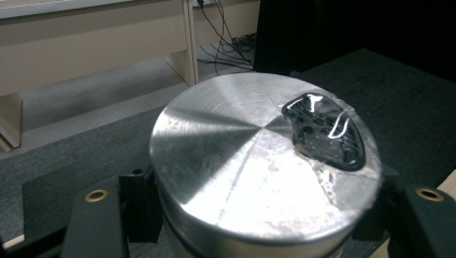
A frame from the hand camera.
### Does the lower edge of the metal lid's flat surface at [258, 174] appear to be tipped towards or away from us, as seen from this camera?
towards

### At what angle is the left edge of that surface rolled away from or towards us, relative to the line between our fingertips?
1 deg towards

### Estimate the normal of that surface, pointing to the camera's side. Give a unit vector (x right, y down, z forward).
(0.01, -0.66, -0.75)

